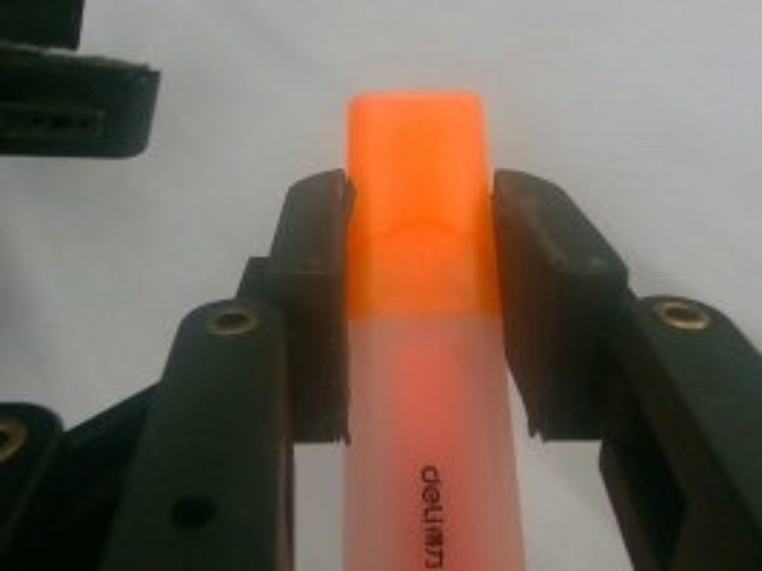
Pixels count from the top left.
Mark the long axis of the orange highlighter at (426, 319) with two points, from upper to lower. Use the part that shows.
(420, 92) and (432, 570)
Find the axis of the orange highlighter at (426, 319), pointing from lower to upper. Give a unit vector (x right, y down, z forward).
[0.01, -0.94, 0.33]
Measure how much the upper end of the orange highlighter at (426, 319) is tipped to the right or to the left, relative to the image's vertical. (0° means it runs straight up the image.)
left by 1 degree
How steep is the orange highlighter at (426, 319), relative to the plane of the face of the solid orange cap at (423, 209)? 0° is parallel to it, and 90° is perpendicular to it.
0 degrees
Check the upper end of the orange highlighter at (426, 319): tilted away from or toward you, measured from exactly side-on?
away
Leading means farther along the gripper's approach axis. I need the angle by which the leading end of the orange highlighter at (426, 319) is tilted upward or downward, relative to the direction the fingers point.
up by 48 degrees
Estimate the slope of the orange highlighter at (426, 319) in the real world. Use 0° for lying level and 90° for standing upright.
8 degrees
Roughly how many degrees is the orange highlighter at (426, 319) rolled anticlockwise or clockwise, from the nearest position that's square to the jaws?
0 degrees
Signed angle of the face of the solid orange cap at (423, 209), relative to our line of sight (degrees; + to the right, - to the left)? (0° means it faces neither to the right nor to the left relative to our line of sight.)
4
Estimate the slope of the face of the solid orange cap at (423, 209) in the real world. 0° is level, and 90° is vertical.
9 degrees
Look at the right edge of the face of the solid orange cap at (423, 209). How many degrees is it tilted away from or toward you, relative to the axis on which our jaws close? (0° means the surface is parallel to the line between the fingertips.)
toward by 1 degree
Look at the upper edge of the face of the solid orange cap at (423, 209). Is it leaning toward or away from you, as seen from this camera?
away
